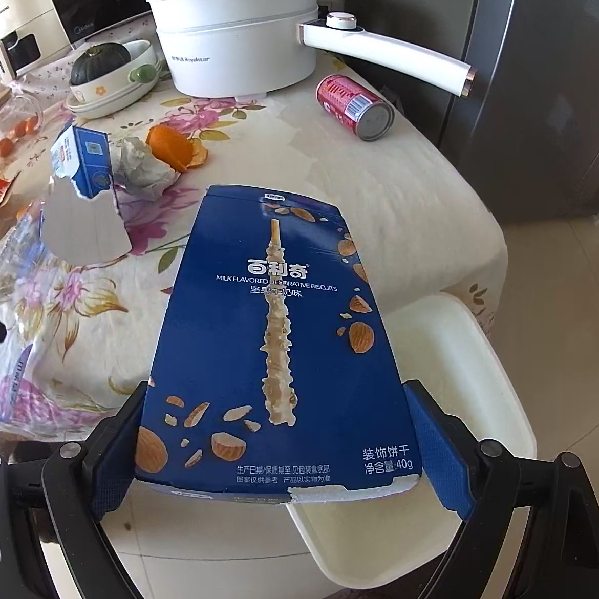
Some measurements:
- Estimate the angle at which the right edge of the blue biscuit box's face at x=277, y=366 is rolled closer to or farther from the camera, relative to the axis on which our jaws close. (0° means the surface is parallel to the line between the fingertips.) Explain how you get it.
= Normal (right, down, forward): [0.17, -0.68, -0.72]
Line between the fingertips: [1.00, 0.00, 0.06]
Result: Farther by 7 degrees
